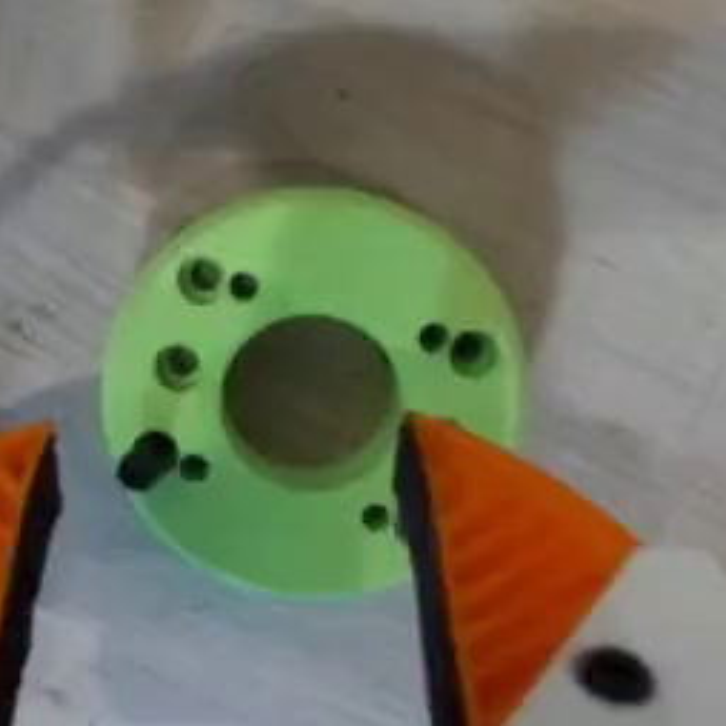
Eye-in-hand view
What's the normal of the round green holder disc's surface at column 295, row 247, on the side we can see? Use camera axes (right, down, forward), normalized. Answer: x=0.09, y=0.17, z=-0.98
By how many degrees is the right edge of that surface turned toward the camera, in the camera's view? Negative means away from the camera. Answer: -2
